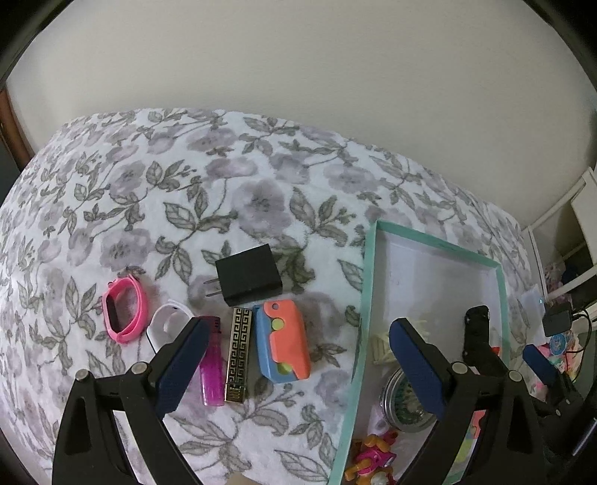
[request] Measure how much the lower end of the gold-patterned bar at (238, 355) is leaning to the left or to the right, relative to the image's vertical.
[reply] 5 deg left
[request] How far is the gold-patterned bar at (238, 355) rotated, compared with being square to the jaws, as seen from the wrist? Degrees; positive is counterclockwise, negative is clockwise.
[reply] -4
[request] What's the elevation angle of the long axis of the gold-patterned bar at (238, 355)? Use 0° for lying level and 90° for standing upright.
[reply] 0 deg
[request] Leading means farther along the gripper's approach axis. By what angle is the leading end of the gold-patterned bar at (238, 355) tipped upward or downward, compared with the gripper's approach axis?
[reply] 49 deg up
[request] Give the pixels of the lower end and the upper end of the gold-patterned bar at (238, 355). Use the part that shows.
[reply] (234, 402) and (243, 308)
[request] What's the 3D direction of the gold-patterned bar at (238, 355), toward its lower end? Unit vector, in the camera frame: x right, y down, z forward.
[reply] x=-0.05, y=0.87, z=-0.49
